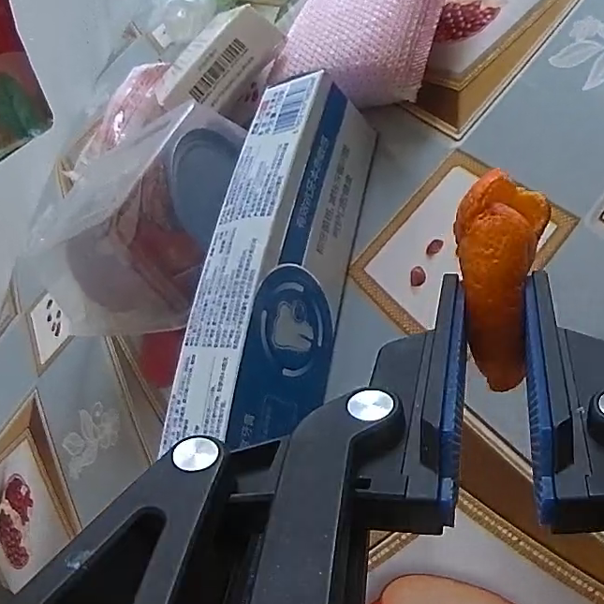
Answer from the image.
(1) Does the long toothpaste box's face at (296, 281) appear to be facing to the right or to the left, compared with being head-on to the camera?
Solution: right
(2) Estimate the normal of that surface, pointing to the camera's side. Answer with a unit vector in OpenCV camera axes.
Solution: x=0.76, y=-0.02, z=-0.65
